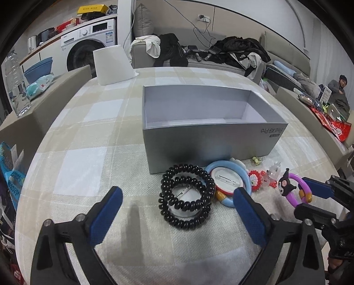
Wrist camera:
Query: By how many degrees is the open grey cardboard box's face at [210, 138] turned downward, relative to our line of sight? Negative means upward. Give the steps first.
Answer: Normal (right, down, forward): x=0.20, y=0.69, z=-0.70
Result: 46
